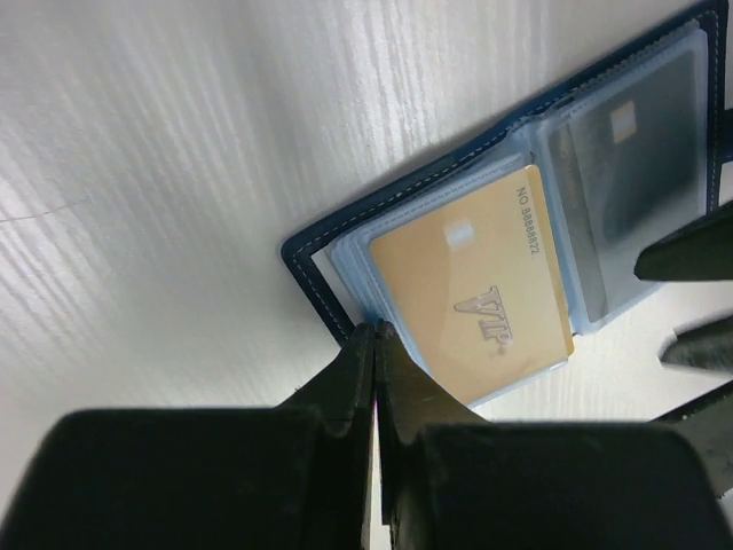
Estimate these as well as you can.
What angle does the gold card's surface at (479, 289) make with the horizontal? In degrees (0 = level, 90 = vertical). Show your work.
Normal (right, down, forward): (0.24, 0.47, -0.85)
Up: (0.32, 0.46, -0.83)
Result: 5 deg

